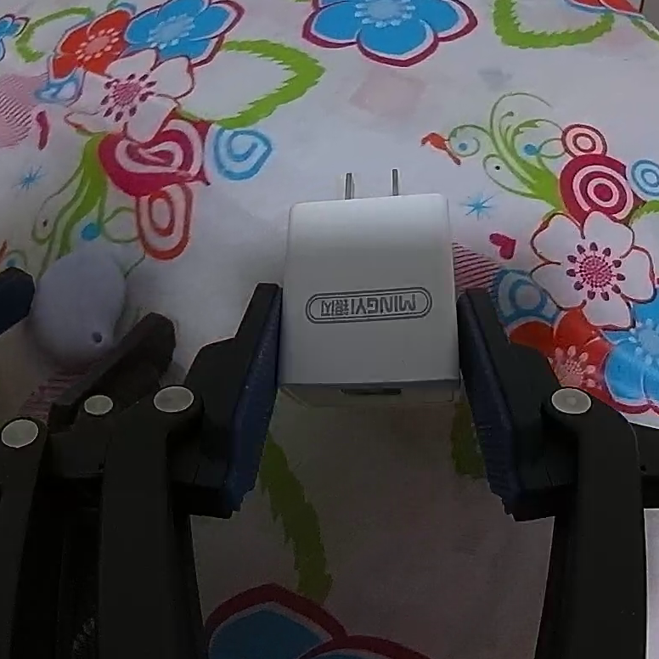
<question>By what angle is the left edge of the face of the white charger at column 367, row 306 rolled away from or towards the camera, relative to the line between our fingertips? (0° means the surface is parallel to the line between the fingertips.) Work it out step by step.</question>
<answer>Normal (right, down, forward): x=-0.18, y=-0.27, z=-0.95
Line between the fingertips: x=1.00, y=0.01, z=-0.08
Result: away by 6°</answer>
